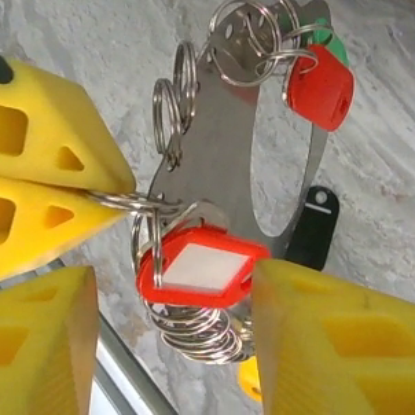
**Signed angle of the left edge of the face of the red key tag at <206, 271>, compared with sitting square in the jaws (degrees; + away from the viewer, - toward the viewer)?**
-22

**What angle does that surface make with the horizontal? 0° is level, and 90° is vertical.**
62°

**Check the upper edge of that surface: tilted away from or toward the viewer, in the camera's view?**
toward the viewer

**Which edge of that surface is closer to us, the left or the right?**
the left edge

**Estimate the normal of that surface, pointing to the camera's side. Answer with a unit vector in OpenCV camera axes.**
(0.44, 0.52, -0.74)

